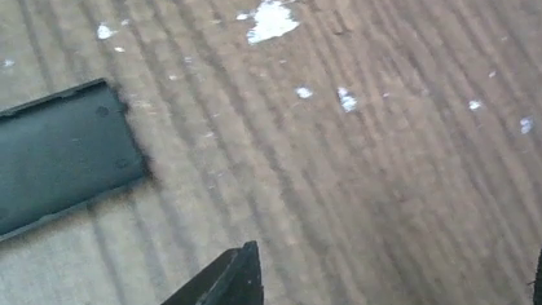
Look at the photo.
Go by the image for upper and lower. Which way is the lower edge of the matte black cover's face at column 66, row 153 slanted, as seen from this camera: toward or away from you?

toward

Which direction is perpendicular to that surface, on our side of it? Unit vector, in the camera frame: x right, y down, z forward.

(0.00, -0.26, -0.97)

